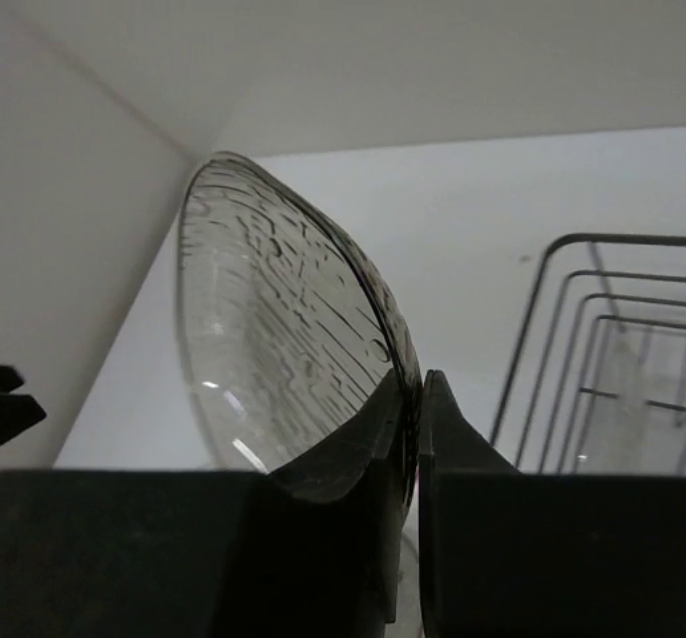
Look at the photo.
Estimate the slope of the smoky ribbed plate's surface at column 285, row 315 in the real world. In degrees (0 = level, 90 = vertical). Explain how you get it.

Normal (right, down, forward): [-0.56, 0.21, -0.80]
Up: [-0.57, -0.39, -0.72]
Result: 36°

